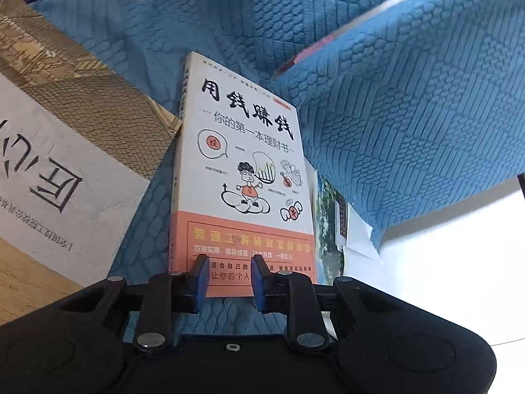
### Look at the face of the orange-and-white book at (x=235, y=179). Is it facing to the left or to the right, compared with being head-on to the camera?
Right

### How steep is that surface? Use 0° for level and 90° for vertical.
4 degrees

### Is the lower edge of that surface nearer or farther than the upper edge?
Nearer

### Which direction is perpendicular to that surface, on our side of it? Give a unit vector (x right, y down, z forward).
[0.69, -0.26, -0.68]

